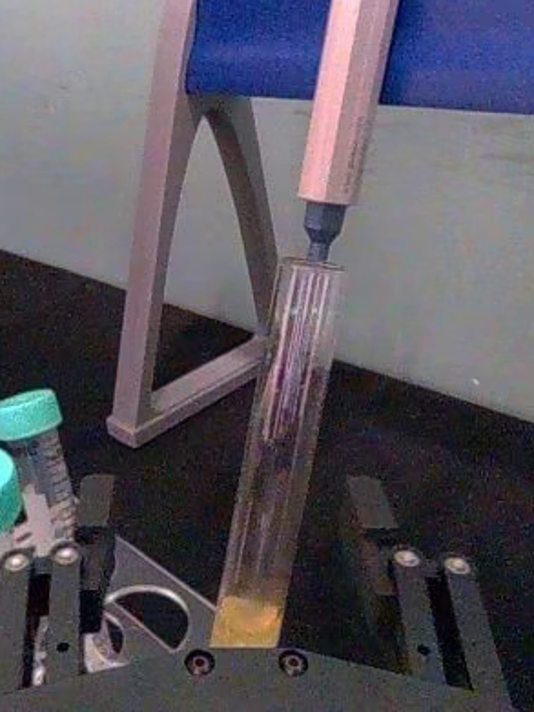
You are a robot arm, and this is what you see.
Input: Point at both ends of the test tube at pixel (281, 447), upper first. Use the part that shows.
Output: (316, 261) and (240, 652)
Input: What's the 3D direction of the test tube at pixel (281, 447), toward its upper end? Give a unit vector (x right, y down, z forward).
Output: (0.18, -0.94, -0.30)
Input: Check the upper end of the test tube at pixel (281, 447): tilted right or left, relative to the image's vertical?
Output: right
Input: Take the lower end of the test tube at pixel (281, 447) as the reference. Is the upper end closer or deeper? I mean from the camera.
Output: closer
